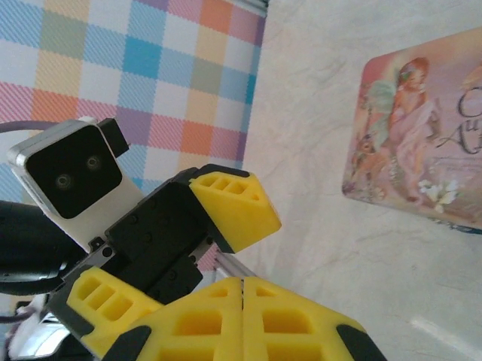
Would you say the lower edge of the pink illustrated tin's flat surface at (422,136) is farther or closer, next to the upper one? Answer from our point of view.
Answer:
Closer
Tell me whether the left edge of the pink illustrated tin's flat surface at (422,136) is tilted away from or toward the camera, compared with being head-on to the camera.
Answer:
Away from the camera
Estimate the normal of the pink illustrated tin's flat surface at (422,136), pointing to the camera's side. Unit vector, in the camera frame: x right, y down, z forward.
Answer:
[-0.87, -0.10, -0.48]
